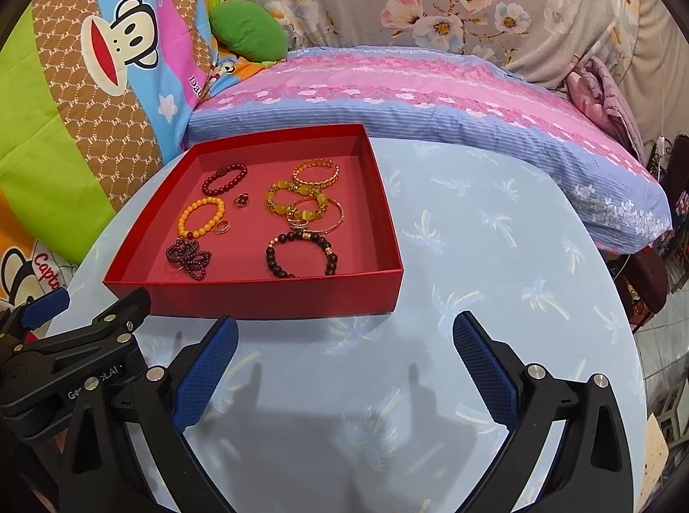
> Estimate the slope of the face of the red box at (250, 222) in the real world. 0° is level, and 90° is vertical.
0°.
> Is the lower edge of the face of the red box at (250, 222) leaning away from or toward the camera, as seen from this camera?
Toward.
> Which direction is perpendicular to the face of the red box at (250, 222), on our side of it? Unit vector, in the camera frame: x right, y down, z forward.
[-0.04, -0.64, -0.76]
